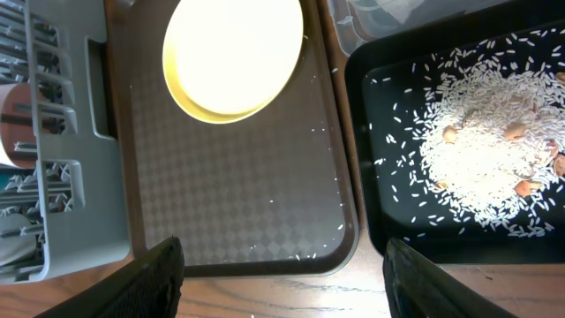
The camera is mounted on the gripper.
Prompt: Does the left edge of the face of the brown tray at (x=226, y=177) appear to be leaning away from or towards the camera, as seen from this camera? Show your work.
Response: Normal (right, down, forward): (-0.39, -0.03, -0.92)
Result: Away

